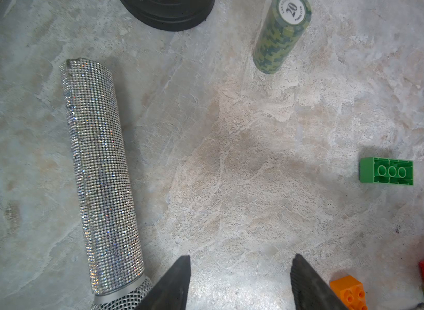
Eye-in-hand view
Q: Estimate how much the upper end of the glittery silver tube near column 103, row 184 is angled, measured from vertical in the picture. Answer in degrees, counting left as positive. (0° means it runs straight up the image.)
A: 9
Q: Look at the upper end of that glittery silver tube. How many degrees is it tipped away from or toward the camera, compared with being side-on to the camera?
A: 8 degrees away
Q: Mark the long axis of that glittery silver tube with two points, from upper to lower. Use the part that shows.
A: column 84, row 59 and column 122, row 307
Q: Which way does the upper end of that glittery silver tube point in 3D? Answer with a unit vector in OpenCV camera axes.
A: [-0.20, -0.97, 0.15]
